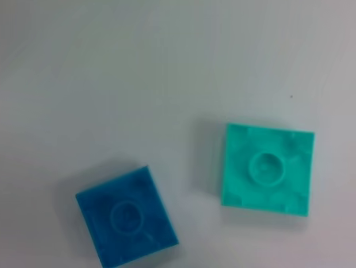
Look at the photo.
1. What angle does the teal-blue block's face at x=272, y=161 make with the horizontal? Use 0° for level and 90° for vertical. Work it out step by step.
Normal (right, down, forward): x=-0.01, y=0.05, z=-1.00
Up: x=0.02, y=0.04, z=-1.00
Result: 2°
